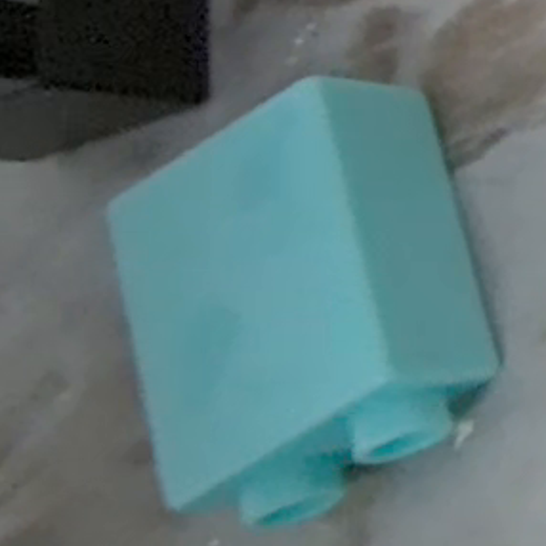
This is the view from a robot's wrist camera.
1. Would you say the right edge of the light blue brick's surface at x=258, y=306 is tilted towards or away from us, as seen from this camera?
Towards
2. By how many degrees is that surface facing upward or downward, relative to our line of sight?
5° up
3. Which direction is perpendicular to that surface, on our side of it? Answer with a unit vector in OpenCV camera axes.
x=-0.79, y=-0.07, z=-0.62
